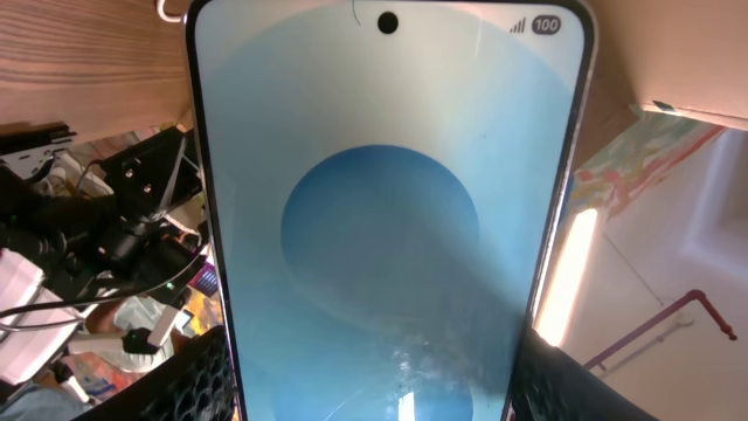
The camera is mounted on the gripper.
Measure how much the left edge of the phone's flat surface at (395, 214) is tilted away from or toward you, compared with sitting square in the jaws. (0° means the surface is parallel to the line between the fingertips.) Toward me by 2°.
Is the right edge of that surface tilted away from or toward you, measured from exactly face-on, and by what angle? Away from me by 5°.
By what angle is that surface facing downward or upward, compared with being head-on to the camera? Downward by 21°.
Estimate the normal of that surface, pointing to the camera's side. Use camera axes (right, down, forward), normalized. (0.02, 0.34, -0.94)
